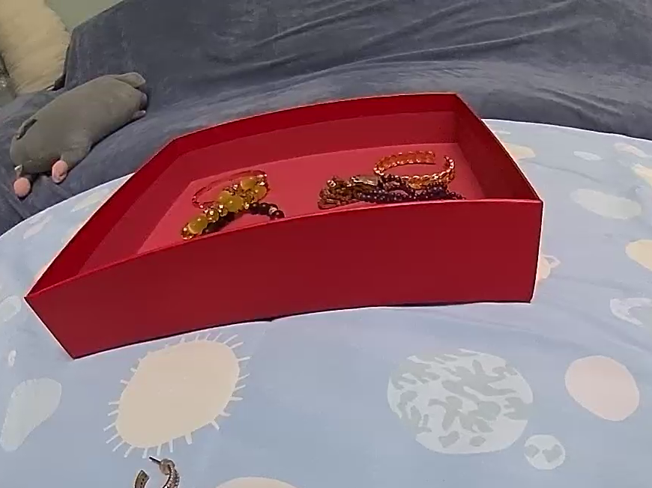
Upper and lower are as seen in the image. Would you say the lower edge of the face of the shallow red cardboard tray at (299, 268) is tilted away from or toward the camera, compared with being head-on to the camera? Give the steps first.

Normal (right, down, forward): [-0.08, 0.51, -0.85]
Result: Away.

